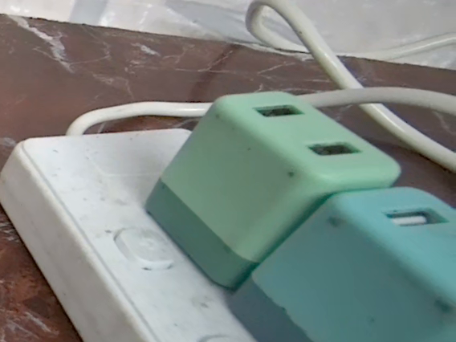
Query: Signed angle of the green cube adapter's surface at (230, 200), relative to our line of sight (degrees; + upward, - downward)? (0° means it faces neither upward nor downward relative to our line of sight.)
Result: -7
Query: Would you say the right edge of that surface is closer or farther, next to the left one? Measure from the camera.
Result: closer
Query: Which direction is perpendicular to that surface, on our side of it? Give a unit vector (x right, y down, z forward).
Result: [-0.70, 0.07, -0.71]
